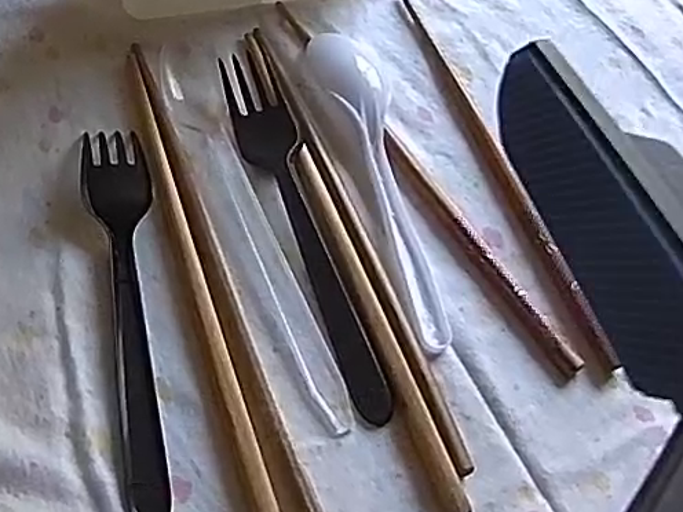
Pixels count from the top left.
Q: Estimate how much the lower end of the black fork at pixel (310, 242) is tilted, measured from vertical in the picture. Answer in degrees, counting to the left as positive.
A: -22
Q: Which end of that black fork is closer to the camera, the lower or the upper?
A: lower
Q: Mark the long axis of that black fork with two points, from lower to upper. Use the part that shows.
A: (384, 424) and (235, 57)
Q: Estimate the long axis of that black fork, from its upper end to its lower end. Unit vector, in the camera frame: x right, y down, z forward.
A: x=0.36, y=0.83, z=-0.42
